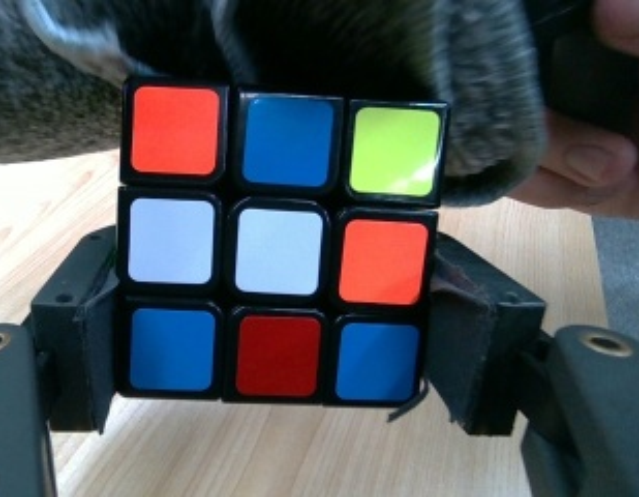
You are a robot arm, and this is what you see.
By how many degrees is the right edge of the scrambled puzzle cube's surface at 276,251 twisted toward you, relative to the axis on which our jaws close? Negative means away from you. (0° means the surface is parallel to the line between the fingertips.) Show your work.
Normal (right, down, forward): (0.22, 0.13, -0.97)
Line between the fingertips: (0.97, 0.00, 0.22)
Result: 0

